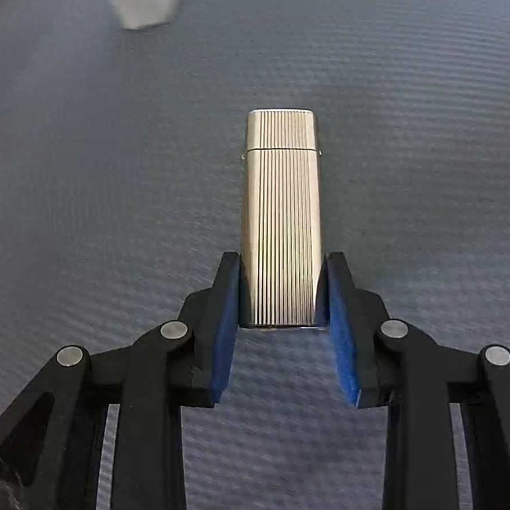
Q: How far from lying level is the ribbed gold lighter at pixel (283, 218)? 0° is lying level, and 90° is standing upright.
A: 1 deg
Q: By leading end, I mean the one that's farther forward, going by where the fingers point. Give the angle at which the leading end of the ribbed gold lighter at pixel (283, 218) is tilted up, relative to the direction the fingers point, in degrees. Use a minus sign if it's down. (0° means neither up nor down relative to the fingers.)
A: 51
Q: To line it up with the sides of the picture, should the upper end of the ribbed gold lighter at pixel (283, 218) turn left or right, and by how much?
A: turn it 1 deg right
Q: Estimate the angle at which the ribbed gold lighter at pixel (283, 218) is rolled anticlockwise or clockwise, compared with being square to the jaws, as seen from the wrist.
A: 1 deg anticlockwise
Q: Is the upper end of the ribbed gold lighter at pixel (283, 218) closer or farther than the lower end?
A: farther
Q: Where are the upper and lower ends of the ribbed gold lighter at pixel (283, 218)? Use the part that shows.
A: (281, 108) and (284, 328)
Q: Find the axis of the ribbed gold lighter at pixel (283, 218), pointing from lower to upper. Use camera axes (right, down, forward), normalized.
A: x=0.01, y=-0.98, z=0.19
